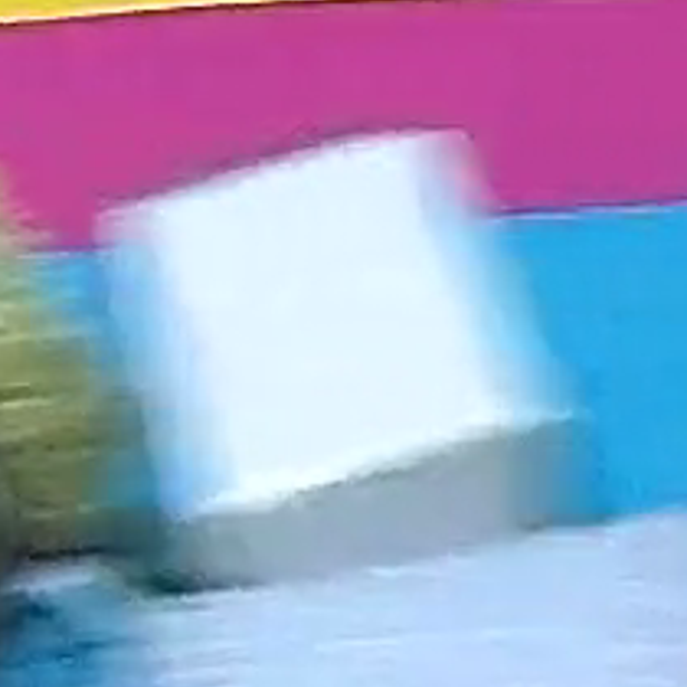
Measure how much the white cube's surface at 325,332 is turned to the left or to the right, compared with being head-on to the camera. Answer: Left by 9°.
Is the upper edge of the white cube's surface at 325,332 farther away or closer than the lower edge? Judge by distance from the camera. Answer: Farther away.
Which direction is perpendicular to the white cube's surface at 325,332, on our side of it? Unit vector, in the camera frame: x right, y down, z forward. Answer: [-0.11, -0.60, -0.79]
